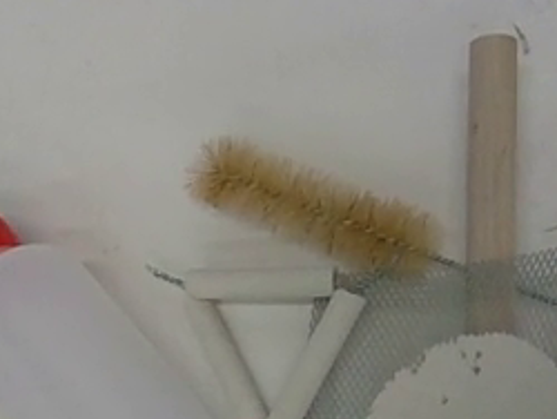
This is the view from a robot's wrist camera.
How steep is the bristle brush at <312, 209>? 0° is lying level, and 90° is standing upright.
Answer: 0 degrees
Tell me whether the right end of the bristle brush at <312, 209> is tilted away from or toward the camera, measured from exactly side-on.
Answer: toward the camera
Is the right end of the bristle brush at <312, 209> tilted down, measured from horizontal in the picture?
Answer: yes
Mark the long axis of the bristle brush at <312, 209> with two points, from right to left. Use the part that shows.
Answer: <432, 258> and <197, 161>
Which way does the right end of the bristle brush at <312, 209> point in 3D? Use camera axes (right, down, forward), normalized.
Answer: x=0.84, y=0.37, z=-0.40
